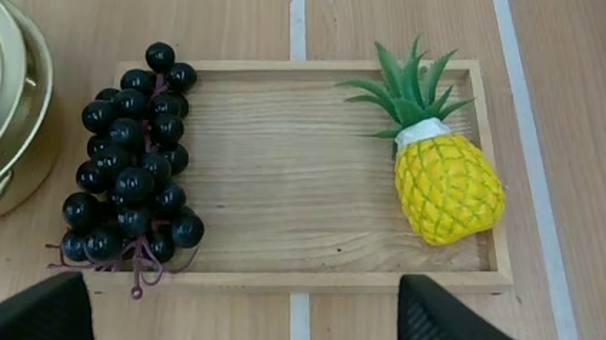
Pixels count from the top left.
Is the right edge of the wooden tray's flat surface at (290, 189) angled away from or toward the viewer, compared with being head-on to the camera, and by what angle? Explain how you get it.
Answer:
Normal (right, down, forward): x=-0.03, y=-0.37, z=-0.93
Result: toward by 3°
